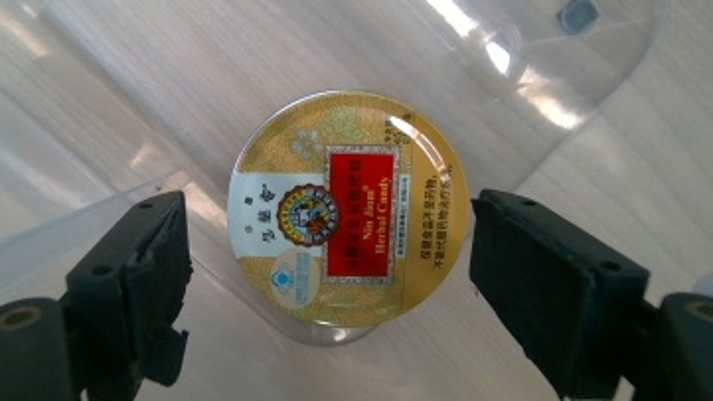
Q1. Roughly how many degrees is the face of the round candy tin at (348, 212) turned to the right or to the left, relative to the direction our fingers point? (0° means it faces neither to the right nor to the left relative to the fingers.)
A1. 0°.

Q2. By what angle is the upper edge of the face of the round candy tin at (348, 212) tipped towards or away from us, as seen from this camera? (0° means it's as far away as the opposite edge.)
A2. Towards by 12°.

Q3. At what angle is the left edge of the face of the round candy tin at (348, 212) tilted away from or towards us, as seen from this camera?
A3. Towards by 7°.

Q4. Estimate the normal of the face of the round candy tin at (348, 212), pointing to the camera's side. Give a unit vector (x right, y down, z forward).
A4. x=0.14, y=0.18, z=-0.97

